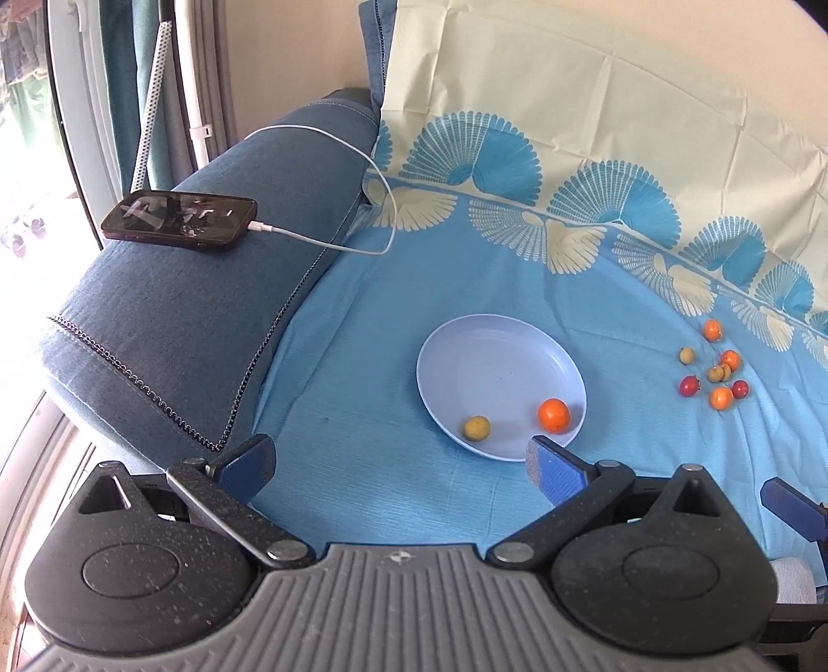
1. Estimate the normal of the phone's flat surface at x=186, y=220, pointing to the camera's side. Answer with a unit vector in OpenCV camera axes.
(0.24, -0.60, -0.76)
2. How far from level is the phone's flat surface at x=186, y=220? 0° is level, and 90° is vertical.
8 deg
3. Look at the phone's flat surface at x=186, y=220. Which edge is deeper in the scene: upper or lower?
the upper edge
